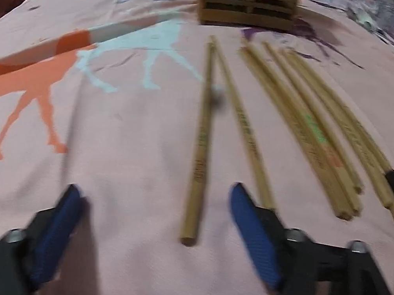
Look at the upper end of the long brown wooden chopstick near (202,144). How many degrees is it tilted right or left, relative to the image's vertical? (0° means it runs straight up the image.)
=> 6° right
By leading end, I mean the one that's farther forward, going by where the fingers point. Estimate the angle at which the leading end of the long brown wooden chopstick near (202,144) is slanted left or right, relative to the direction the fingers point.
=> 14° right
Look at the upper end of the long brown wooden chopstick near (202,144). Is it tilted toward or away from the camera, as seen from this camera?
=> Away
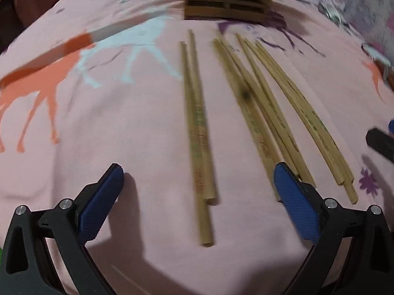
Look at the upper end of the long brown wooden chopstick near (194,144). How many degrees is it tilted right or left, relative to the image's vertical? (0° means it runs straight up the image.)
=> 7° left
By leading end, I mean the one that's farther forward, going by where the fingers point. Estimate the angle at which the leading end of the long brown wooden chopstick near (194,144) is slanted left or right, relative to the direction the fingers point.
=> 8° left
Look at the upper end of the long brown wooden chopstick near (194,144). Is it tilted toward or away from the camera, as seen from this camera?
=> Away
